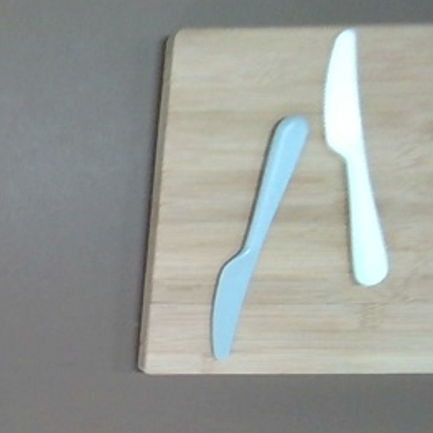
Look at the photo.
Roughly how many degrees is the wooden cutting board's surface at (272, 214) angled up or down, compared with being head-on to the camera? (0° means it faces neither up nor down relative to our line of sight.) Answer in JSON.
{"direction": "down", "degrees": 2}
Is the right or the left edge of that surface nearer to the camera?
left
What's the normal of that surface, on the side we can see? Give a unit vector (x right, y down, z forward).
x=0.42, y=0.02, z=-0.91
